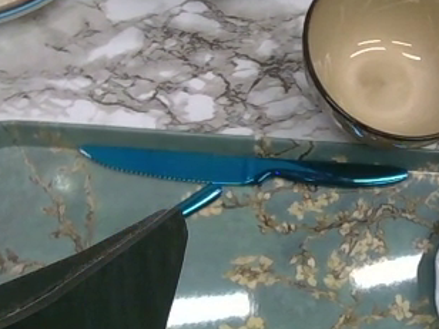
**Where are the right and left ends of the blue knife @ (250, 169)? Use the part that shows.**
(406, 178) and (78, 159)

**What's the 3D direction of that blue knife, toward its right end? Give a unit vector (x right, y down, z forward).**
x=1.00, y=0.06, z=-0.06

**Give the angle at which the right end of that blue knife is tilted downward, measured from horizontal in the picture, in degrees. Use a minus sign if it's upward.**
3

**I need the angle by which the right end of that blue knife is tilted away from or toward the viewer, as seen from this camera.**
0 deg.

